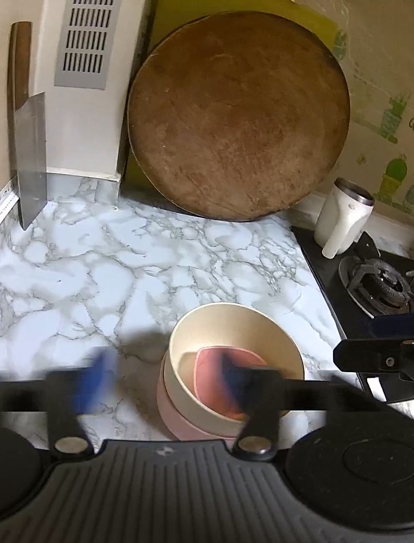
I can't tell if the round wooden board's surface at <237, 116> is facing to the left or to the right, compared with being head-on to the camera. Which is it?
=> to the right
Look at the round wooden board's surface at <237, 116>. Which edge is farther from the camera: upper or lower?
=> the lower edge
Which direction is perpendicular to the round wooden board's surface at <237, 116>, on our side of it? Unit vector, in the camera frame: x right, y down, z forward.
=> [0.20, 0.70, -0.69]
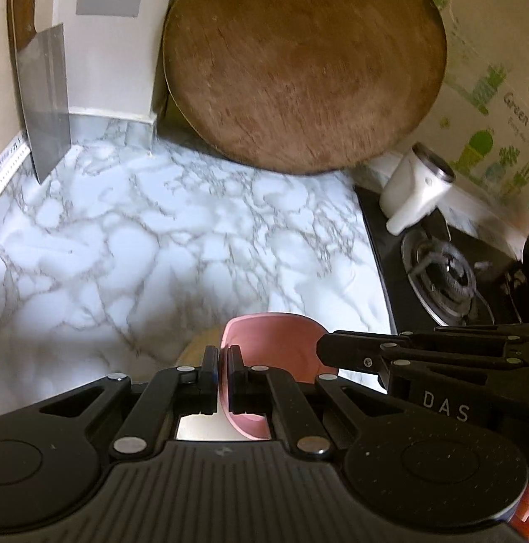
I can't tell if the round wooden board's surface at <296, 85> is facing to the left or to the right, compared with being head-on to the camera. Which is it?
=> to the right
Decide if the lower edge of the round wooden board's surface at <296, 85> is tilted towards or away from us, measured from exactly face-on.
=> away from us
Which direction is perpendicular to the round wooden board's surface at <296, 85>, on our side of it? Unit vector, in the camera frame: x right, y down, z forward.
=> [0.12, 0.86, -0.49]
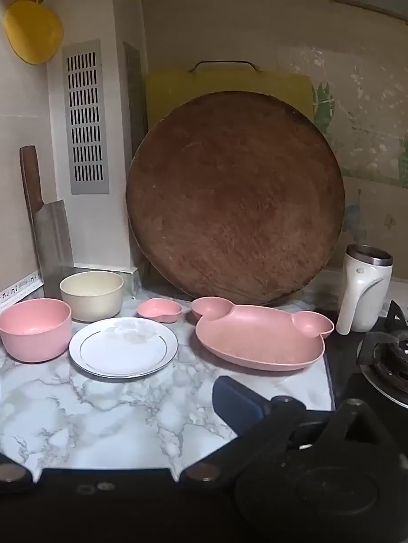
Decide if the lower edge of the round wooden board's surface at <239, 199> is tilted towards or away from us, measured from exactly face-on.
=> away from us
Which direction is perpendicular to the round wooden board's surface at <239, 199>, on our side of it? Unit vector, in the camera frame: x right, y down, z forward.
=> [-0.06, 0.39, -0.92]
